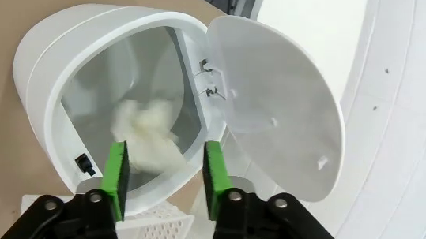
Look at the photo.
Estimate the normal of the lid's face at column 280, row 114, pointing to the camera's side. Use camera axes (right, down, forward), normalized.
[-0.84, 0.44, -0.31]

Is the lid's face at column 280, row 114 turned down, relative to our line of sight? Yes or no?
yes

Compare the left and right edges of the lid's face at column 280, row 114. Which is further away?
left

